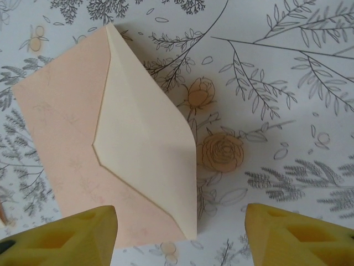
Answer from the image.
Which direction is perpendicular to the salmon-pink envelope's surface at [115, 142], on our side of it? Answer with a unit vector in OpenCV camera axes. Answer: x=-0.33, y=0.19, z=-0.92
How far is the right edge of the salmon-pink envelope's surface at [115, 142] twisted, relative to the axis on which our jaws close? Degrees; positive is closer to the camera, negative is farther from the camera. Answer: 19
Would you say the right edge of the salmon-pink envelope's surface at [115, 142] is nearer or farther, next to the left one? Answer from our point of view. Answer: Nearer.
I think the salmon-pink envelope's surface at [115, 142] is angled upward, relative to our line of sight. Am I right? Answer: No.
